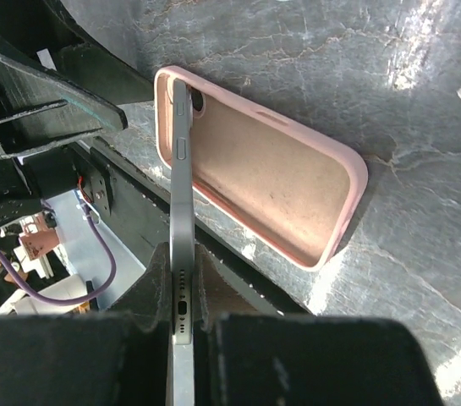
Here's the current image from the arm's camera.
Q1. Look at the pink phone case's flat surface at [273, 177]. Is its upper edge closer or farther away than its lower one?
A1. Closer

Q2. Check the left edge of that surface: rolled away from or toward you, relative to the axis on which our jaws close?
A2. Away

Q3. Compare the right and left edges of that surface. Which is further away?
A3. Left

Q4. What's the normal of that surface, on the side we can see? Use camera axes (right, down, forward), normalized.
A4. x=-0.69, y=0.39, z=-0.61

